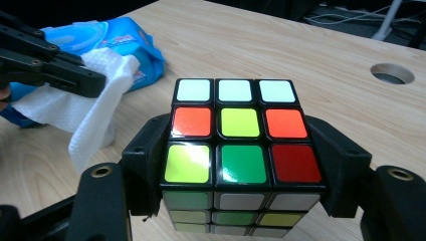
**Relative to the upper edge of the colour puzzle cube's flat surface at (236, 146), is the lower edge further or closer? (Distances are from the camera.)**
closer

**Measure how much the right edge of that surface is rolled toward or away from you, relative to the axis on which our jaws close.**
1° away from me

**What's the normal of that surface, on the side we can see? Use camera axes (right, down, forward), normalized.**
x=0.02, y=-0.62, z=-0.78

